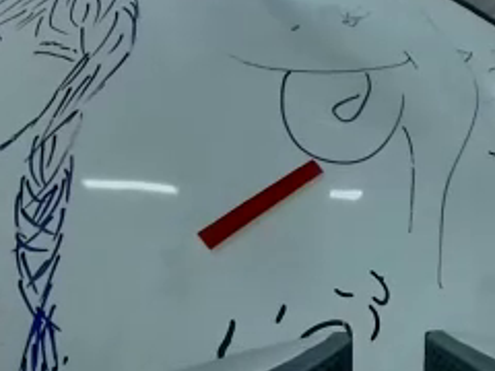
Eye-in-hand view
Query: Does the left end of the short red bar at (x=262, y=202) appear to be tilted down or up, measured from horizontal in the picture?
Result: Down.
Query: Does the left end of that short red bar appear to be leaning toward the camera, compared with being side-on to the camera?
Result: Yep.
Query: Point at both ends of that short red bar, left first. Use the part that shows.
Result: (x=204, y=243) and (x=318, y=164)
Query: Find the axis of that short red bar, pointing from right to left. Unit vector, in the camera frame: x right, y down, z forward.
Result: x=-0.78, y=0.50, z=-0.37
